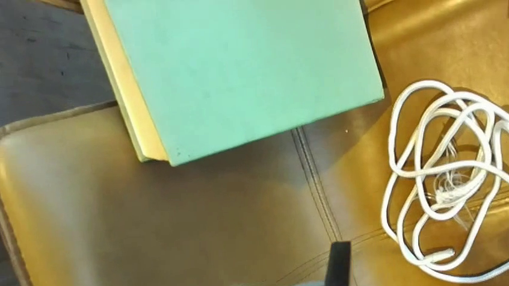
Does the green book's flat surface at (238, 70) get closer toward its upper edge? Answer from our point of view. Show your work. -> Normal (right, down, forward): (0.51, -0.15, -0.85)
Result: No
